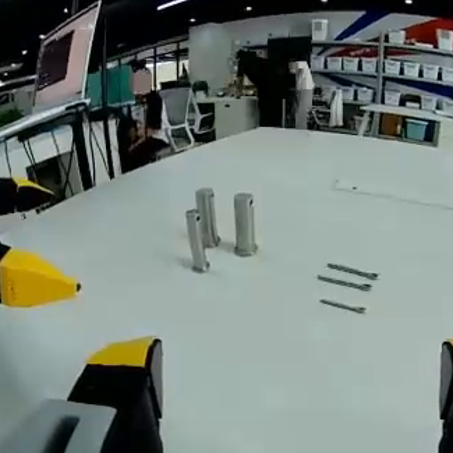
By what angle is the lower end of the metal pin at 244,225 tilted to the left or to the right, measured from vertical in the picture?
3° to the right
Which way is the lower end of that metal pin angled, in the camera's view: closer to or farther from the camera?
farther from the camera
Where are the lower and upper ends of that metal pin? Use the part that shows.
246,255 and 243,194
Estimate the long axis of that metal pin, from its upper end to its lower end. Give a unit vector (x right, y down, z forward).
x=0.07, y=0.90, z=0.42
